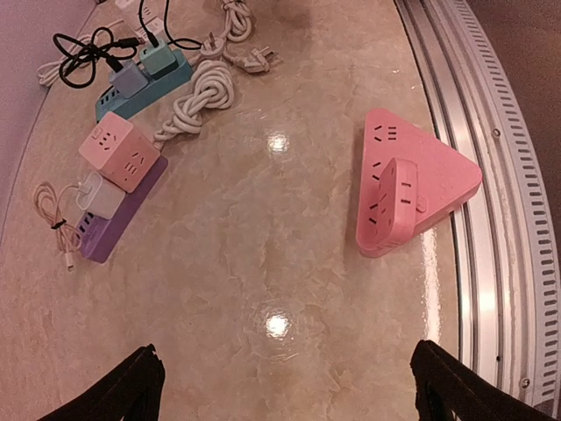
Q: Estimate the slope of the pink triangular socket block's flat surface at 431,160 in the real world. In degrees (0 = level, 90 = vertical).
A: 10°
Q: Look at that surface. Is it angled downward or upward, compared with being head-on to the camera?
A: up
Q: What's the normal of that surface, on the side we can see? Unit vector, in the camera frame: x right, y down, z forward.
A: x=-0.37, y=-0.33, z=-0.87
